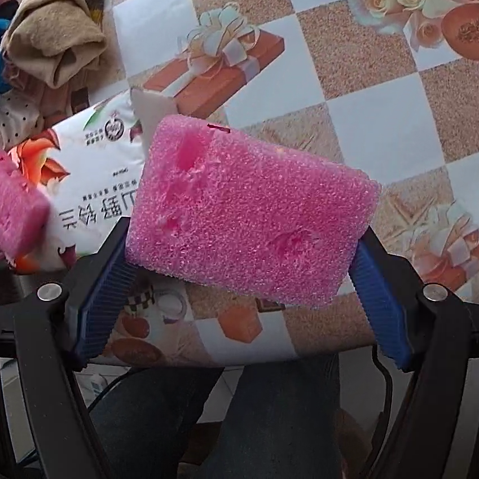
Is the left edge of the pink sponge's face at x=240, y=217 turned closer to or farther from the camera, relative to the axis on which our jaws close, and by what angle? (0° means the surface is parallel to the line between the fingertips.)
2° closer.
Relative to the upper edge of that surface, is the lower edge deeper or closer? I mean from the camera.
Deeper.
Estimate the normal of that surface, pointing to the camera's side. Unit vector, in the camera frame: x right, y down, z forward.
x=0.02, y=0.29, z=-0.96
